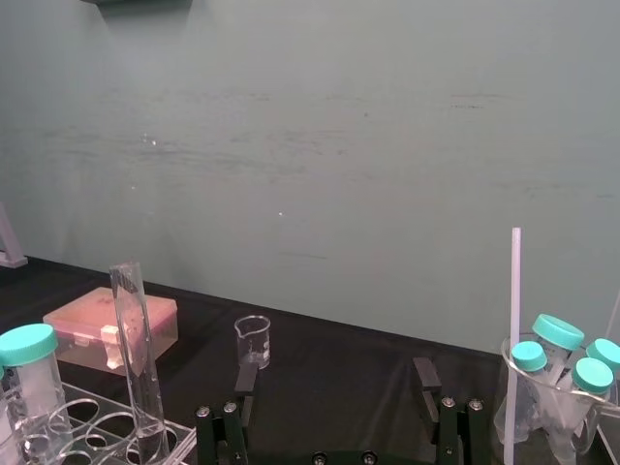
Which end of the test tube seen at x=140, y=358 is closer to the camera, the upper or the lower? the upper end
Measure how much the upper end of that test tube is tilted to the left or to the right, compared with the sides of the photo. 8 deg to the left
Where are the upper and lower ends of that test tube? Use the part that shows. x=126, y=263 and x=155, y=464
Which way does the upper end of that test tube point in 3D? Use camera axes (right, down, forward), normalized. (-0.06, -0.99, -0.14)
